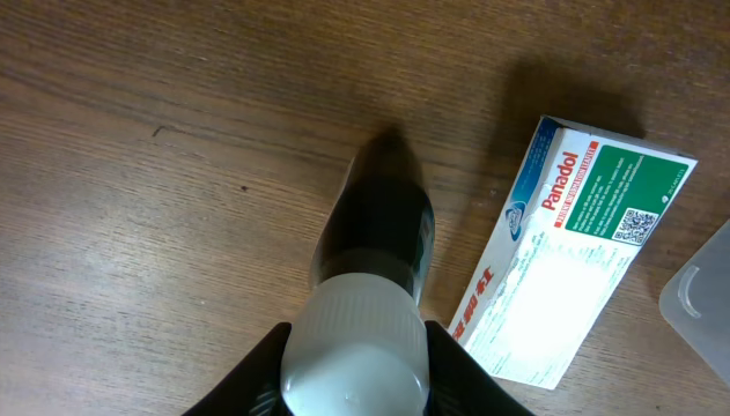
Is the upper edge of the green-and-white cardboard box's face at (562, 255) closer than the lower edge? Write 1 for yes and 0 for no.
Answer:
1
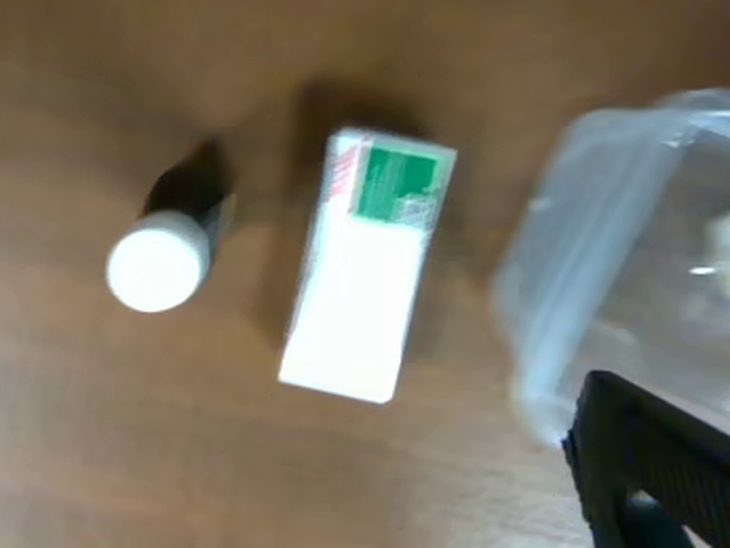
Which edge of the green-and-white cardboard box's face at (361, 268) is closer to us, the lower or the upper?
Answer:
The upper edge
